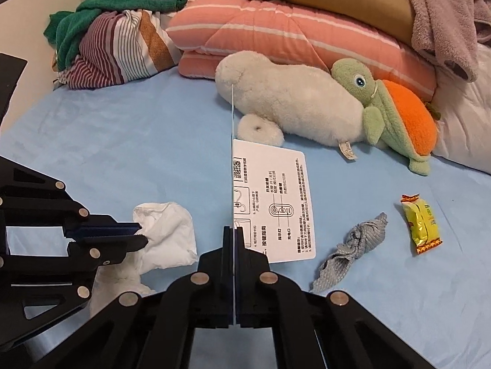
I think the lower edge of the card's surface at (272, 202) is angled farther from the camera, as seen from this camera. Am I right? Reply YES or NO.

NO

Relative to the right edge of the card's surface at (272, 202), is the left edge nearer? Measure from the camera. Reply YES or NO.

YES

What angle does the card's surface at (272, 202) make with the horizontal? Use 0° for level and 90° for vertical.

29°

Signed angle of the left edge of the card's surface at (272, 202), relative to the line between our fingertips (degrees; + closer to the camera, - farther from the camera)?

21

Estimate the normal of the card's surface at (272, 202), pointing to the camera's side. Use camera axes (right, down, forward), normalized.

[0.41, -0.34, -0.85]

